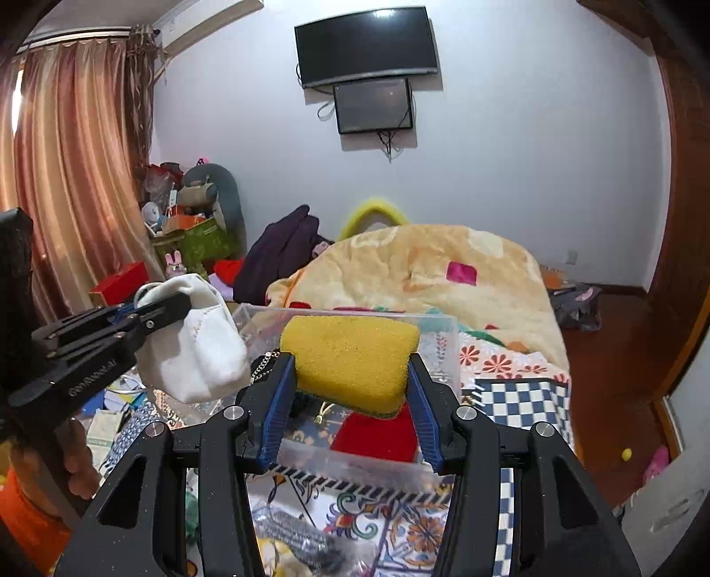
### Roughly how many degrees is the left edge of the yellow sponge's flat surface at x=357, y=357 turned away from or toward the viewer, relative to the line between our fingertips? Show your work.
Normal (right, down, forward): [-0.11, -0.58, -0.81]
Line between the fingertips: [1.00, 0.00, 0.03]
Result: Away by 8 degrees

